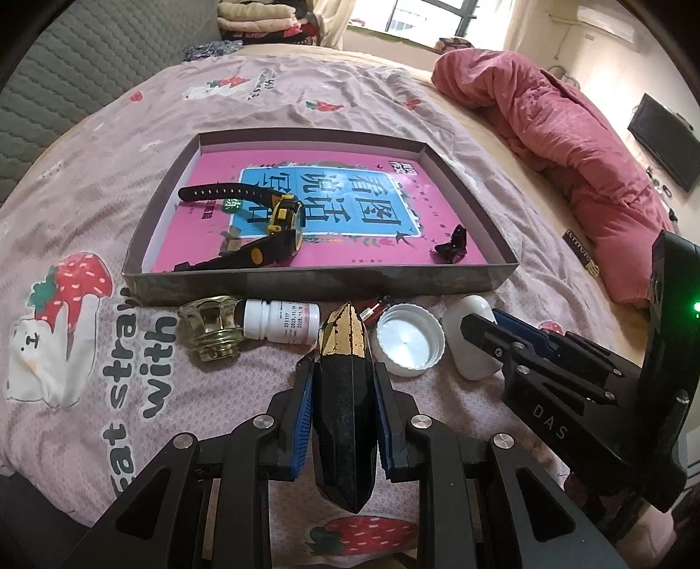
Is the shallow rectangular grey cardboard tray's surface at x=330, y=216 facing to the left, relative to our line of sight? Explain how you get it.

Normal (right, down, forward): [0.19, -0.59, -0.78]
Result: Nope

